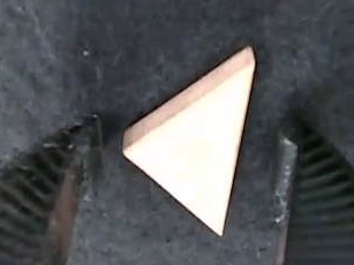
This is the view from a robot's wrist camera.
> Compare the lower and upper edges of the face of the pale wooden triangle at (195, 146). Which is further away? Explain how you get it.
Normal (right, down, forward): [0.08, 0.65, -0.75]
Result: lower
